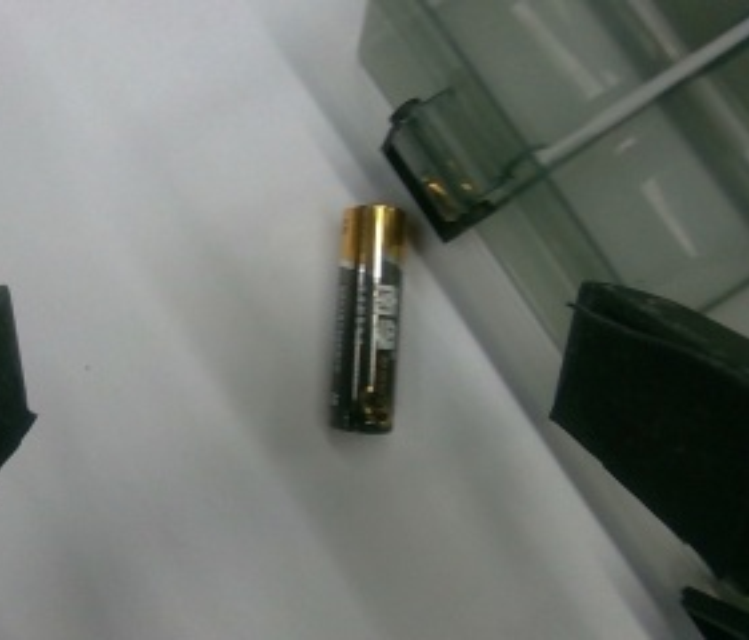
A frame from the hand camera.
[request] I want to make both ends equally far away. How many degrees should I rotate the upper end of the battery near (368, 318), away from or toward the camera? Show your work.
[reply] Ends: upper (377, 203); lower (358, 432)
Axis, lower to upper (right, down, forward): x=0.08, y=-1.00, z=0.03
Result: Turn it 2° toward the camera.
